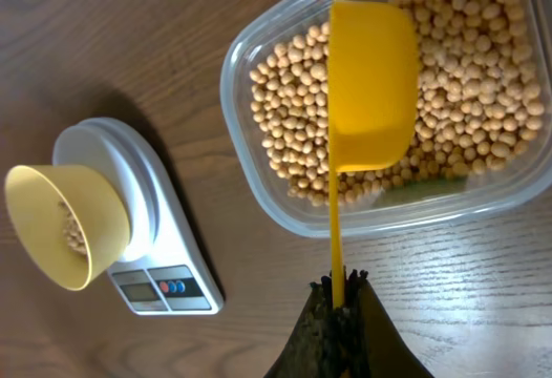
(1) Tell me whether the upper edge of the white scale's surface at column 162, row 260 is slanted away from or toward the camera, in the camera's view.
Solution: toward
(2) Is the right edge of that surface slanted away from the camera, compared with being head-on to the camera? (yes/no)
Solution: no
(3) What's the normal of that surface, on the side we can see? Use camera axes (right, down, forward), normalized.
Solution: (-0.51, 0.40, -0.76)
